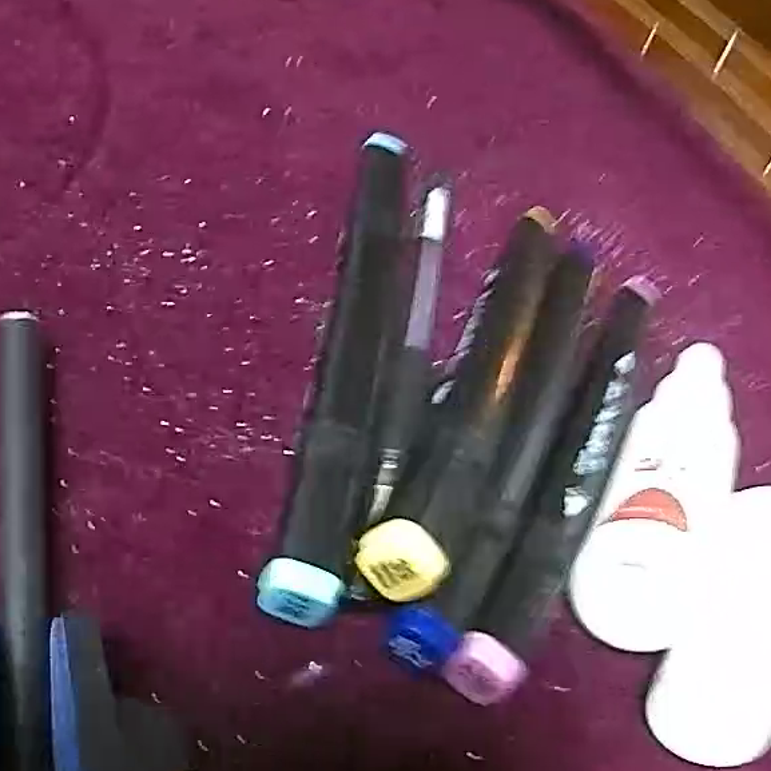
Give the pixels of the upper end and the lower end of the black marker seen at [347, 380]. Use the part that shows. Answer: [387, 134] and [287, 623]
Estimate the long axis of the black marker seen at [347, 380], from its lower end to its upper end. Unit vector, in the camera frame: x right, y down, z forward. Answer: (0.12, -0.69, 0.72)
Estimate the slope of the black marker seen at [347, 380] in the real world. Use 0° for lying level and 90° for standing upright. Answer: 2 degrees
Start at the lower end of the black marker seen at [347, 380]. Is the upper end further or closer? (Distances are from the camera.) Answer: Further
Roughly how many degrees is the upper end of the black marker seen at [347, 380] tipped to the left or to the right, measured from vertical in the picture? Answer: 12 degrees right
